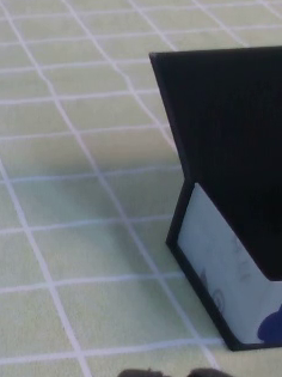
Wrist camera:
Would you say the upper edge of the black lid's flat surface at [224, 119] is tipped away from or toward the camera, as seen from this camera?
Away
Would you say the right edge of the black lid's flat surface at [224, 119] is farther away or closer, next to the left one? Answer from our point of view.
Farther away
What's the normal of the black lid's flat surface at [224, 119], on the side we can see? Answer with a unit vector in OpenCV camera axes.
(0.23, -0.08, -0.97)
